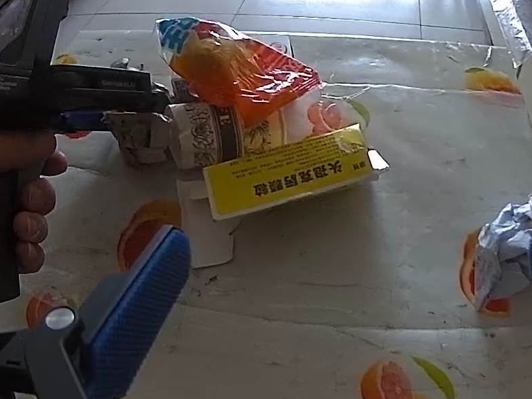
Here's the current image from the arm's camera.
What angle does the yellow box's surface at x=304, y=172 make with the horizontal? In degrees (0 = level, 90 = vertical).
14 degrees.

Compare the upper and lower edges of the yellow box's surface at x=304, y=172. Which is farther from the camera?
Upper.

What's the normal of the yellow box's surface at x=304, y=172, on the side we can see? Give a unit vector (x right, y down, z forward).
[-0.18, -0.33, -0.93]

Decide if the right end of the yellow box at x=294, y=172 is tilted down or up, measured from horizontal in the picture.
Up.

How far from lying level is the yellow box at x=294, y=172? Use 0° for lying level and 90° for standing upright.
4 degrees.

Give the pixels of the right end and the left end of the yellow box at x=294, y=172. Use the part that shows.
x=382, y=145 and x=207, y=198

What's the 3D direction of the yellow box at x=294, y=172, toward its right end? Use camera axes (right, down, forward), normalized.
[0.95, -0.29, -0.07]

